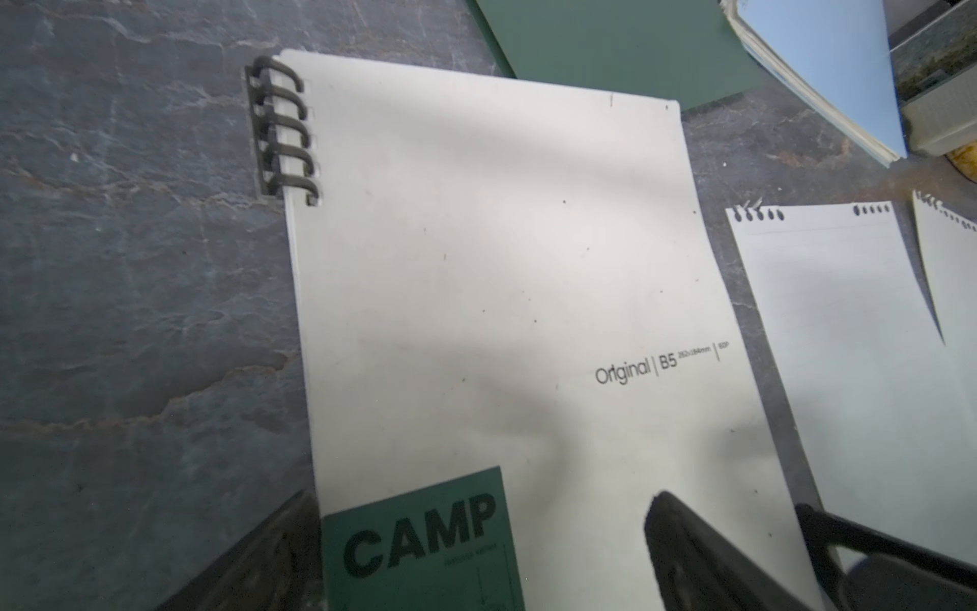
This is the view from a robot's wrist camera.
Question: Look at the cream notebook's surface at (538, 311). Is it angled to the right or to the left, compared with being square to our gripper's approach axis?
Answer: right

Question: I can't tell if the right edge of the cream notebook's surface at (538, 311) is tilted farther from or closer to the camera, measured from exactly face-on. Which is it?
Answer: farther

